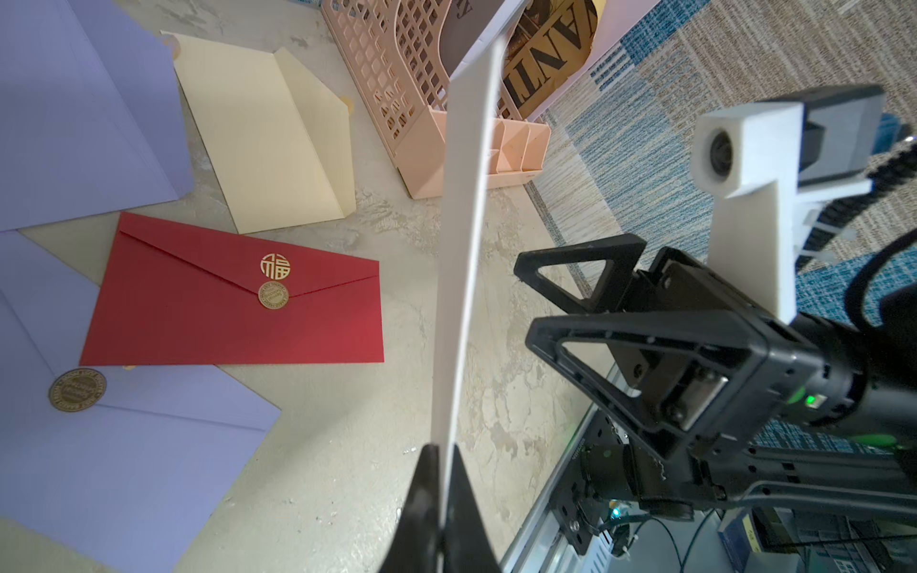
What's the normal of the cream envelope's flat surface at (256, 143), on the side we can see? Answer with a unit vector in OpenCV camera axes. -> [0.62, -0.37, -0.69]
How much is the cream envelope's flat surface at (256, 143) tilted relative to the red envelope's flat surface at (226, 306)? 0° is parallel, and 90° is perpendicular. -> 0 degrees.
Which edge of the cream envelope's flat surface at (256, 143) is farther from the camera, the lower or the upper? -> The upper edge.
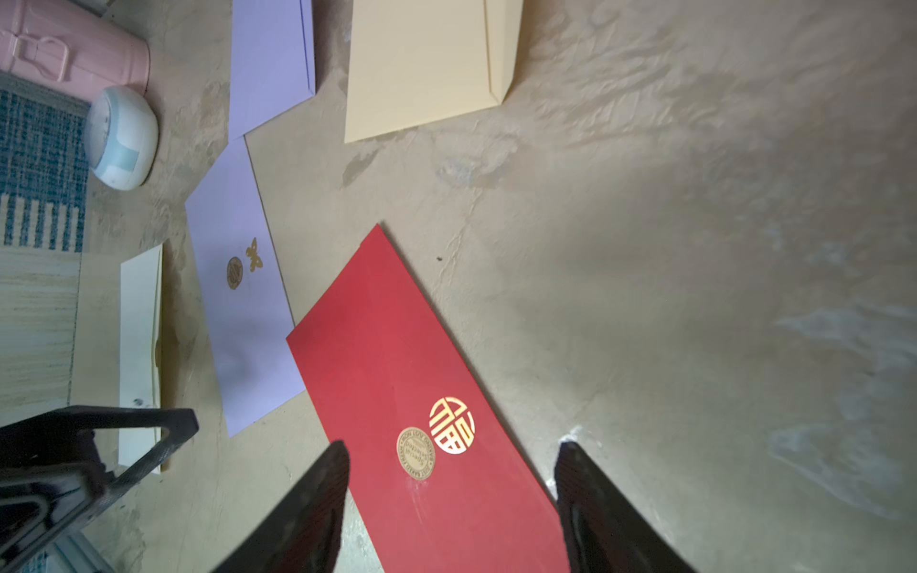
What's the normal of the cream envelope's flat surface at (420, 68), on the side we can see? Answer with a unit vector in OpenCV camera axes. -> [-0.47, -0.04, -0.88]
